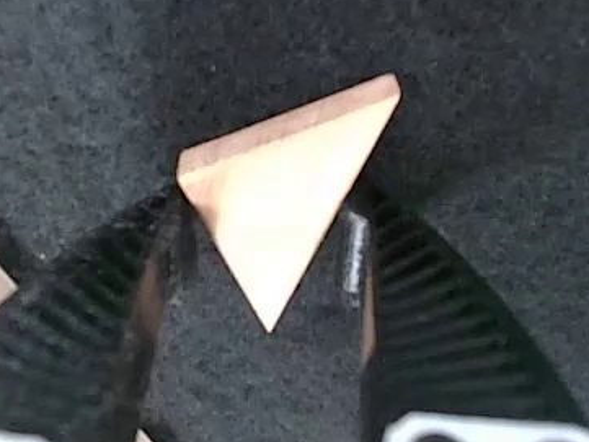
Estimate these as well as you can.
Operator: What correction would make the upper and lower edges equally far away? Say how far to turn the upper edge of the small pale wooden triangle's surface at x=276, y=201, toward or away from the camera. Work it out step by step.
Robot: Normal (right, down, forward): x=0.00, y=0.64, z=-0.77
Result: turn it away from the camera by 38°
